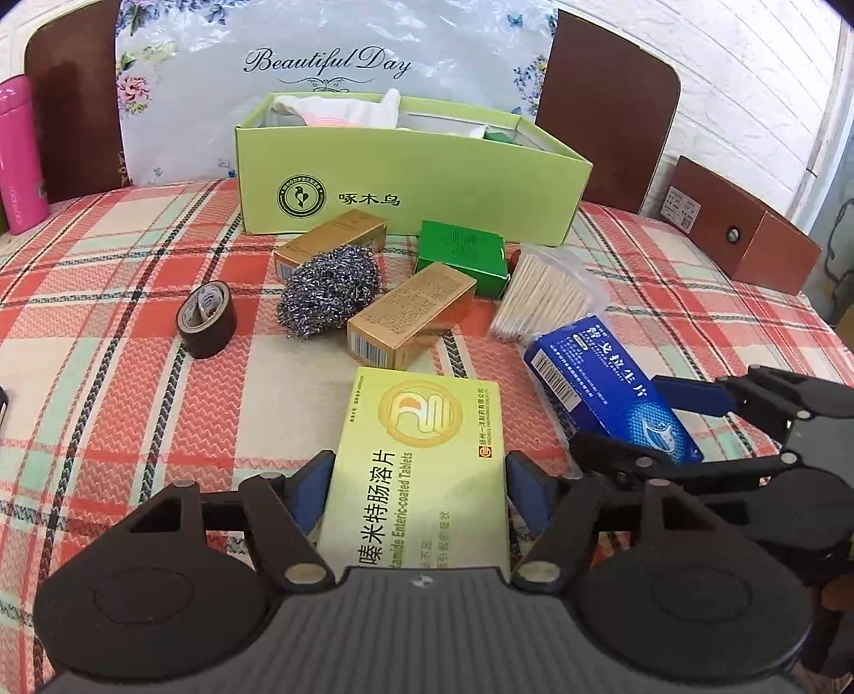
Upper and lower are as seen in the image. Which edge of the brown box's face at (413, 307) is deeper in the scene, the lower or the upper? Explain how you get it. Normal (right, down, forward): x=0.16, y=-0.68, z=-0.72
Result: upper
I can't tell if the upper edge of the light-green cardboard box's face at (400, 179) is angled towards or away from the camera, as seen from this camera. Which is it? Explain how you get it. Normal (right, down, forward): x=0.19, y=0.73, z=-0.66
Result: towards
